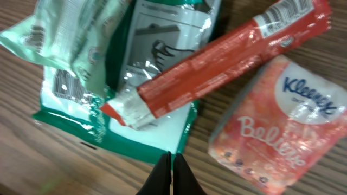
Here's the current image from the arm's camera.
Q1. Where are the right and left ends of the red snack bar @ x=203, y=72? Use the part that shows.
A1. x=327, y=1 and x=110, y=125

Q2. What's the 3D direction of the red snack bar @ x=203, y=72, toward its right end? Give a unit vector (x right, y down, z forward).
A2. [0.85, -0.47, -0.23]

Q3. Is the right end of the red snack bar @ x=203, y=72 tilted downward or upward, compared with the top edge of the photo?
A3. Up.

